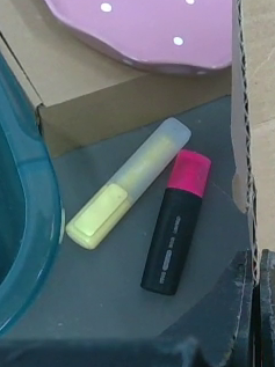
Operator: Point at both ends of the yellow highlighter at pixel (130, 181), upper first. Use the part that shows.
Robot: (183, 123) and (75, 242)
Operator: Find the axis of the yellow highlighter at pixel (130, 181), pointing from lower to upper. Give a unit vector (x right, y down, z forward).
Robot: (0.60, -0.69, 0.41)
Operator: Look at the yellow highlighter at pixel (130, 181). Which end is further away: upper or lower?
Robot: The upper end
